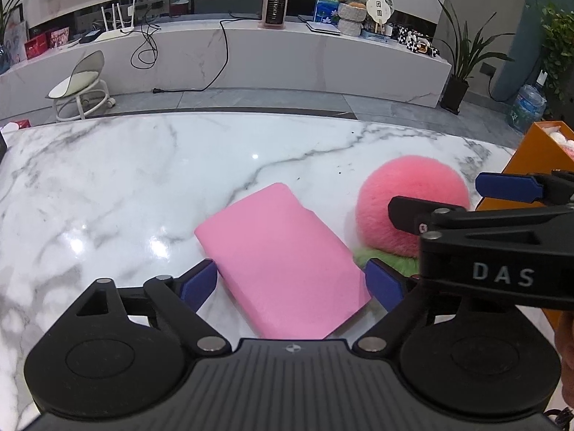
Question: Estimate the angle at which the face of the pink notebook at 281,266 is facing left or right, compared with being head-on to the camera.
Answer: 7 deg left

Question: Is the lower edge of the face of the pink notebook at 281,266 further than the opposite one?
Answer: No

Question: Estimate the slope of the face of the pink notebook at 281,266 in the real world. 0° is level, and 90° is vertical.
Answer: 13 deg

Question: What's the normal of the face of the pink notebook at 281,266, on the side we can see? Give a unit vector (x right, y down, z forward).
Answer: [-0.09, -0.56, -0.82]

